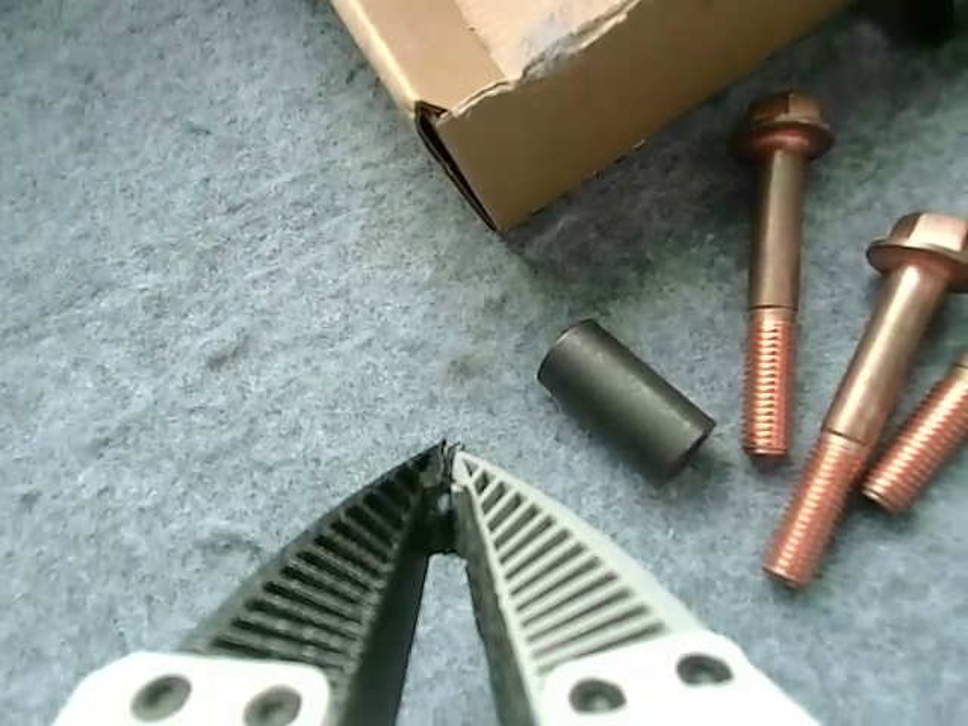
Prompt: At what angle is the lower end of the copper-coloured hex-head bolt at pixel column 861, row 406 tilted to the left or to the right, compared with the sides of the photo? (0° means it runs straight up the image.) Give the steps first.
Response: Ends: lower column 782, row 582; upper column 946, row 216
Result: 24° left

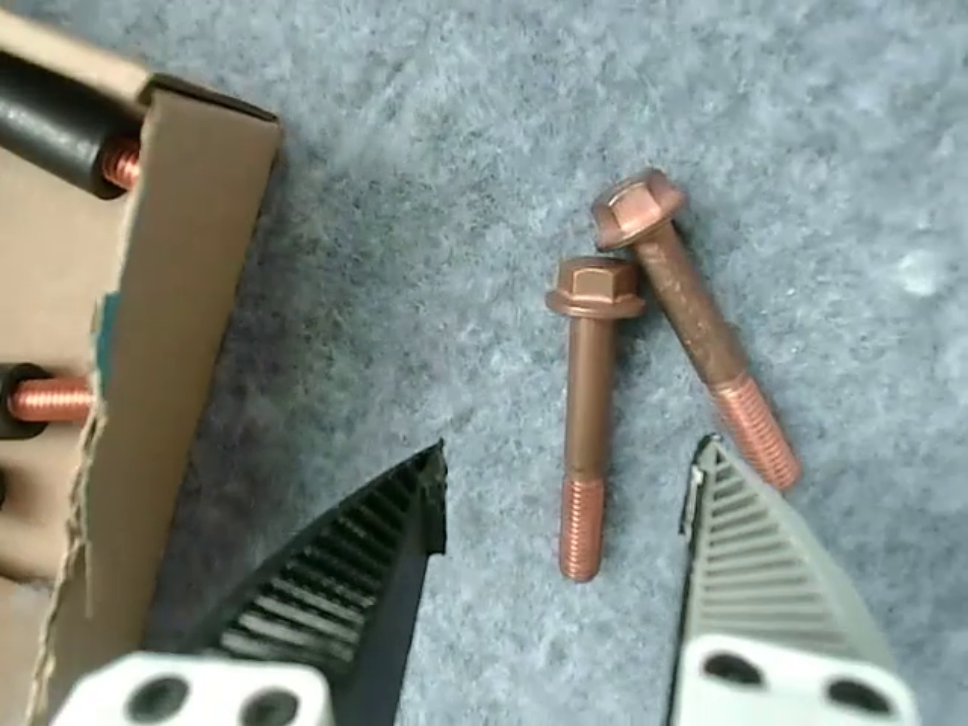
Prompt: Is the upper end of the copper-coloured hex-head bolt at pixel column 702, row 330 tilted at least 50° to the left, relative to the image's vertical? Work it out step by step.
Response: Ends: upper column 619, row 183; lower column 790, row 485
Result: no

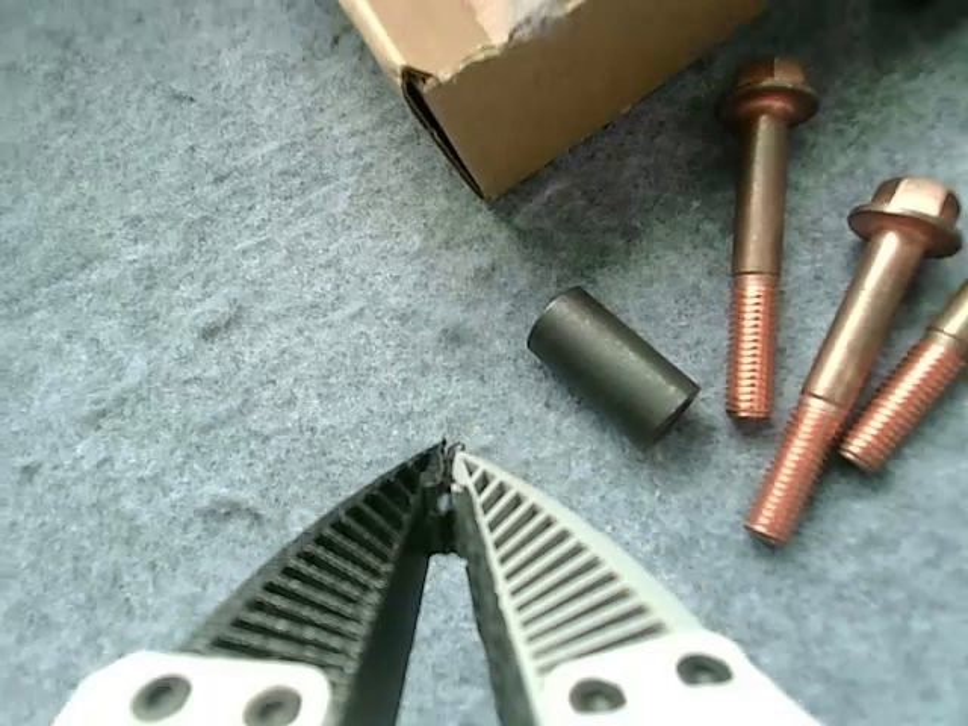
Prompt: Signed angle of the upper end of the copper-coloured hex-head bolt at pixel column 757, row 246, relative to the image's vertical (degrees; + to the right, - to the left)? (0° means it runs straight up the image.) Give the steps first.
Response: Ends: upper column 768, row 58; lower column 747, row 418
Result: 3

